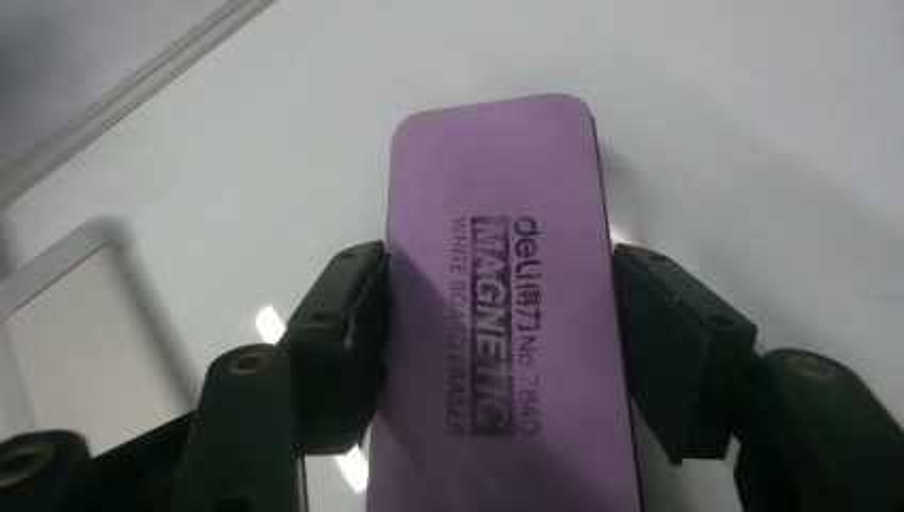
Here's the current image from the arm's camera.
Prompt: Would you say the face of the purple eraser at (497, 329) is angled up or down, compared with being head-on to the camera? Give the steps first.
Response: Normal (right, down, forward): x=-0.20, y=-0.33, z=-0.92
Result: Up

